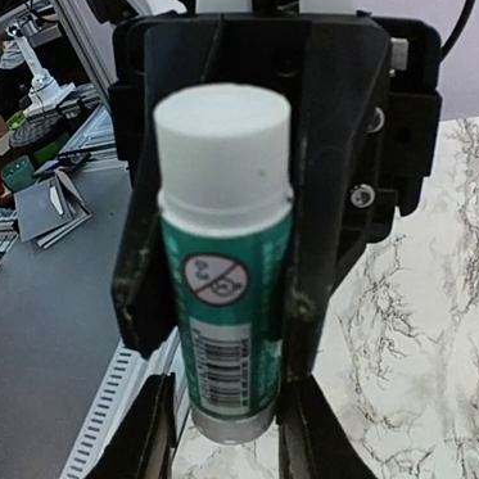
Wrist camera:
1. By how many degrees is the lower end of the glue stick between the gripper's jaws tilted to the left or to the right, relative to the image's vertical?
1° right
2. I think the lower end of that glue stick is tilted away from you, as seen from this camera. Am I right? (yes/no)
yes
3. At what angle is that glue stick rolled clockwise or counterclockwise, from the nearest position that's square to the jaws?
2° CCW
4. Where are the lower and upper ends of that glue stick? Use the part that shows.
(x=234, y=443) and (x=225, y=84)
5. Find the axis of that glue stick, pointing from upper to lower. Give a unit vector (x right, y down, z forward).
x=0.01, y=0.81, z=0.58
